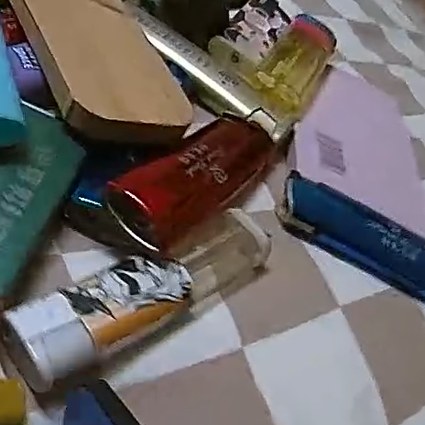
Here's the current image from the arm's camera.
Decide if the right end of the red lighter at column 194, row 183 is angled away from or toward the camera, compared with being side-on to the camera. Away from the camera
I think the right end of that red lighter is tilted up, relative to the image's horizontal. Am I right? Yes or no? Yes
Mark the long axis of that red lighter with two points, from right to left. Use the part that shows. column 265, row 128 and column 121, row 235
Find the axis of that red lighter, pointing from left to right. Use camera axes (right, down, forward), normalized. [0.46, -0.37, 0.81]
